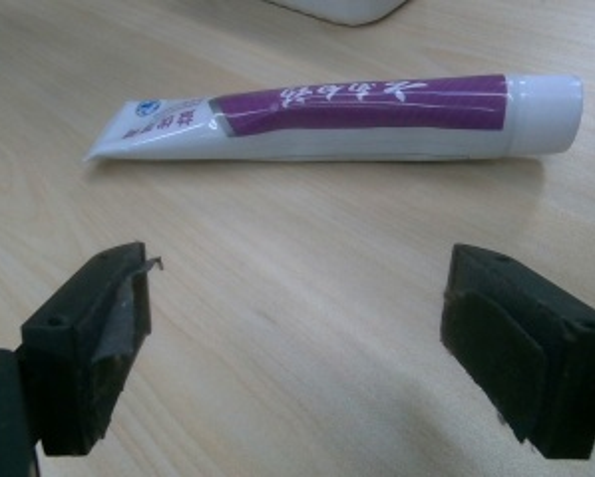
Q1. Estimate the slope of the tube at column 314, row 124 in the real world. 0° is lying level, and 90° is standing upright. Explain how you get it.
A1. Ends: right column 580, row 117; left column 83, row 132
Axis, left to right (right, down, forward): (0.97, 0.05, -0.22)
Up: (-0.09, -0.56, -0.82)
Result: 4 degrees

